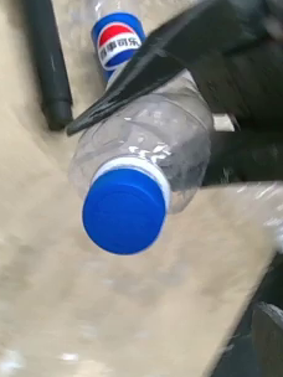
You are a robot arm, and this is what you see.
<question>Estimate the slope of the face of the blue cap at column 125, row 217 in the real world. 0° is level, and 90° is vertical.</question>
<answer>57 deg</answer>
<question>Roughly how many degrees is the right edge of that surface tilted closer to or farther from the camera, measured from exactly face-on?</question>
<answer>closer to the camera by 7 deg</answer>
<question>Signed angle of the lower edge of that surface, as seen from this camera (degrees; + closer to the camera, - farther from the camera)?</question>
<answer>-20</answer>
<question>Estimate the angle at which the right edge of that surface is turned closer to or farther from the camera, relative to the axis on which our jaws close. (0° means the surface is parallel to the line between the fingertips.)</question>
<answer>closer to the camera by 6 deg</answer>
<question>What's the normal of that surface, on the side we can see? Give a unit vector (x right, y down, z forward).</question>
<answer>x=-0.08, y=0.28, z=-0.96</answer>
